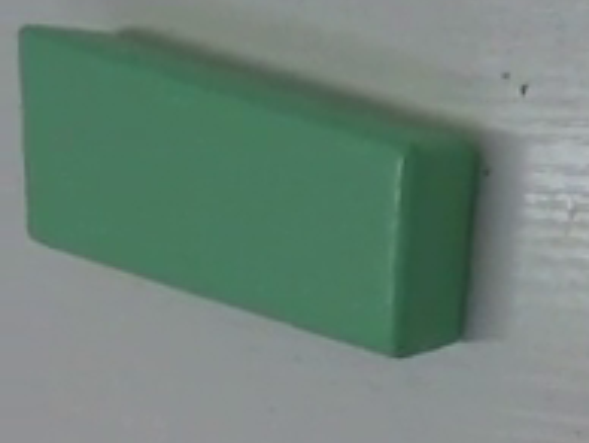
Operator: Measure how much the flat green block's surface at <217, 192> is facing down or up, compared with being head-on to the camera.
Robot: 8 degrees down
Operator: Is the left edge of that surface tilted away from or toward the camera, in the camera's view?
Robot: away
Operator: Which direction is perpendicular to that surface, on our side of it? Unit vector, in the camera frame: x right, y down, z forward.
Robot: [-0.65, 0.11, -0.75]
